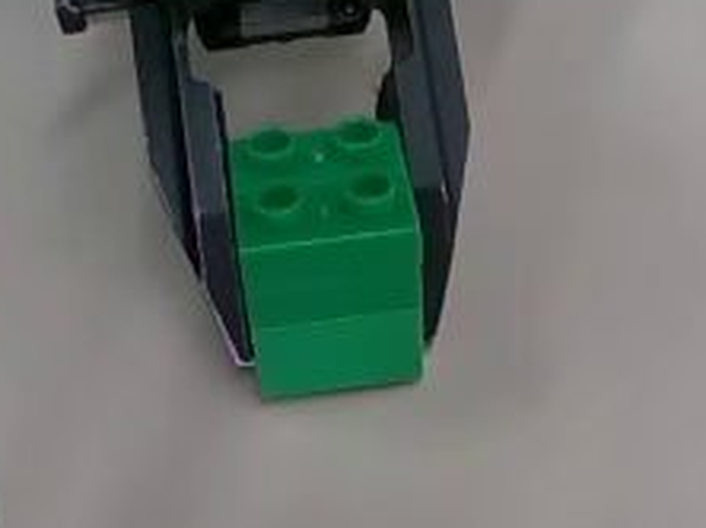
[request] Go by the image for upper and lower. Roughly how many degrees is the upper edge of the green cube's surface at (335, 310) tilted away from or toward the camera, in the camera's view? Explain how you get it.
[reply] Normal (right, down, forward): [0.06, 0.64, -0.77]
Result: 42 degrees toward
